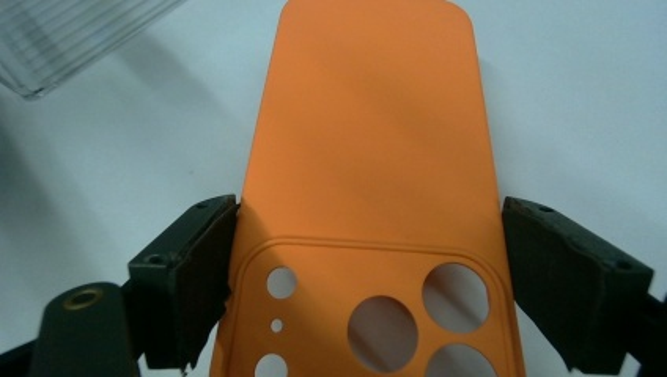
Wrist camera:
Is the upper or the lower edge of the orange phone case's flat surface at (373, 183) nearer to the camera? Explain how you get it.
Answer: Normal (right, down, forward): x=-0.01, y=-0.43, z=-0.90
Result: the lower edge
